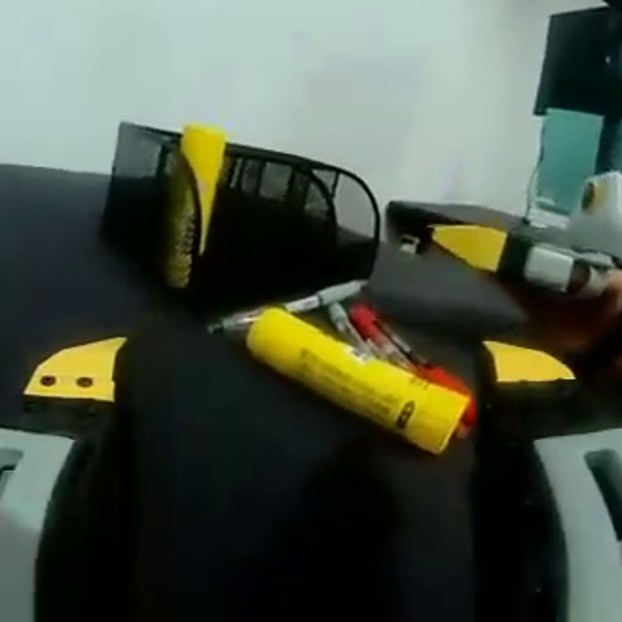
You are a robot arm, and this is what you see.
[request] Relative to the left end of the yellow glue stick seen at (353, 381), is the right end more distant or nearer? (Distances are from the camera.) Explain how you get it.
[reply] Ends: right (456, 429); left (253, 324)
Axis, left to right (right, down, forward): x=0.79, y=0.41, z=-0.46
Result: nearer
